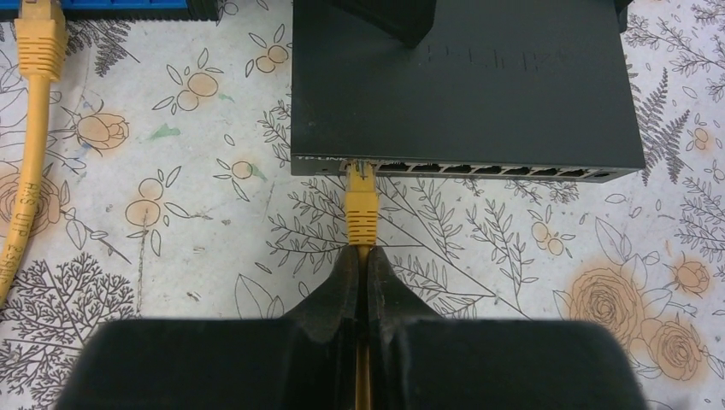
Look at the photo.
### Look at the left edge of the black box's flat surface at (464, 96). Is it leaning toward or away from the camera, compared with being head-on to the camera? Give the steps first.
Normal (right, down, forward): [0.14, -0.22, -0.97]
Result: toward

